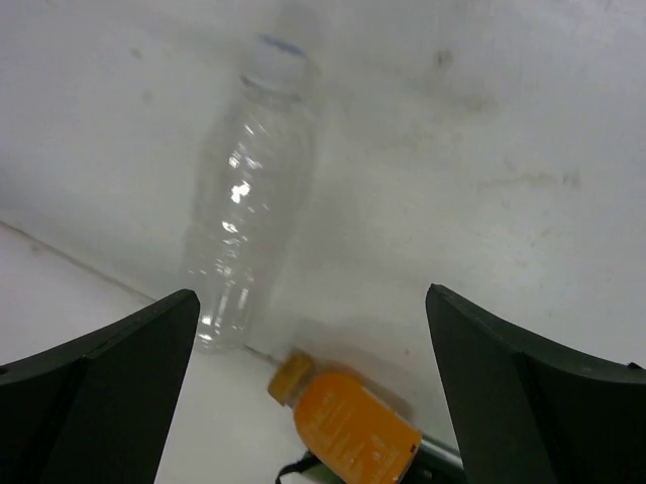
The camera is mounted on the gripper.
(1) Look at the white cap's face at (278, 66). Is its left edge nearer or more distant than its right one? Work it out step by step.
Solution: Normal (right, down, forward): (-0.30, 0.42, -0.86)
Result: More distant.
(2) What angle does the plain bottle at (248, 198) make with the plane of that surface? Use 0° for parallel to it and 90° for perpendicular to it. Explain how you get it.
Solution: Ends: upper (284, 40); lower (214, 349)
Axis, lower to upper (right, down, forward): (0.29, -0.82, -0.50)
Other normal: (-0.30, 0.42, -0.86)
Result: 0 degrees.
